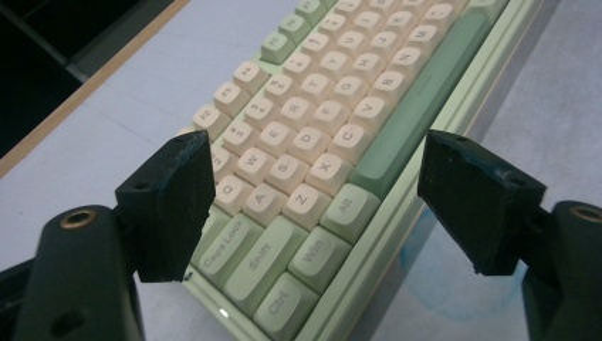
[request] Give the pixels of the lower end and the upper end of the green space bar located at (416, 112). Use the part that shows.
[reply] (365, 191) and (479, 14)
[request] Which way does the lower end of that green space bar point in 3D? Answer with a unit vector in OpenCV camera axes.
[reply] [-0.57, 0.77, -0.28]
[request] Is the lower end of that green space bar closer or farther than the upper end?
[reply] closer
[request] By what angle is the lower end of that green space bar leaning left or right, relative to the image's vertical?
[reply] 33 degrees left
